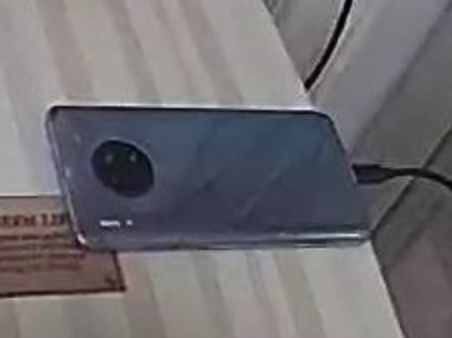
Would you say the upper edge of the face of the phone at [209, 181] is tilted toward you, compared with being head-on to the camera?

no

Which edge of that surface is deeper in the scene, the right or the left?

right

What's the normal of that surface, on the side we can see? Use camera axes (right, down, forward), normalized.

[0.40, -0.58, -0.70]

